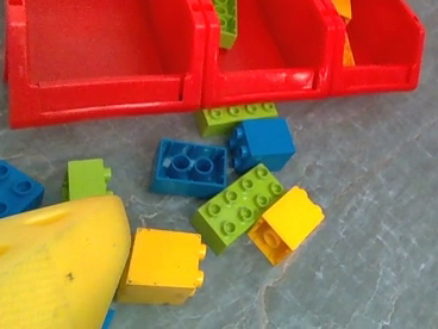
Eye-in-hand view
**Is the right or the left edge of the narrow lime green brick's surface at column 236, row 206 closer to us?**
Left

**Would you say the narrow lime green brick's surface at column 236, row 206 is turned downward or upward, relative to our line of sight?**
Up

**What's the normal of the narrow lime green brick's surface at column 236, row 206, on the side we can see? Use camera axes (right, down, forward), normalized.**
[0.33, -0.44, -0.84]

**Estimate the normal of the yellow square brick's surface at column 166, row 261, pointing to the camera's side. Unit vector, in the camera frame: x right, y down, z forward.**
[0.30, -0.46, -0.84]

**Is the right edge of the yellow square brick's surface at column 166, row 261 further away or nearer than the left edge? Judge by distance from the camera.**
Further away

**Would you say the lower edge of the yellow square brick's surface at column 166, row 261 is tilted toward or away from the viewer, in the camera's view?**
Toward

